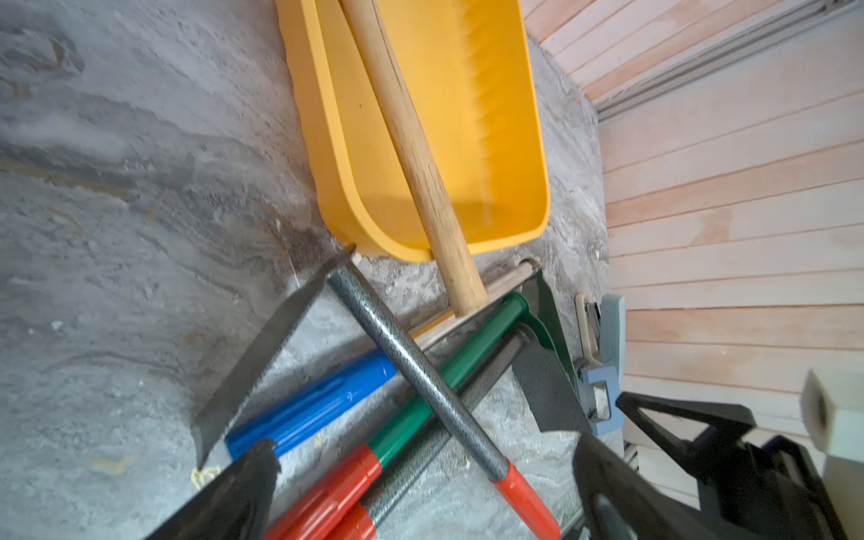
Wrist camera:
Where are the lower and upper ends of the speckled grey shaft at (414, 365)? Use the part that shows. (505, 477) and (336, 268)
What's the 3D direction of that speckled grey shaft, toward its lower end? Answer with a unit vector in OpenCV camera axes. [0.55, 0.76, 0.33]
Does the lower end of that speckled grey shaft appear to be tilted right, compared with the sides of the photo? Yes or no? yes
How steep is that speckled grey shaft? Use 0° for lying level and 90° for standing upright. 3°
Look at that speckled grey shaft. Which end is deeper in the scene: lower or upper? lower
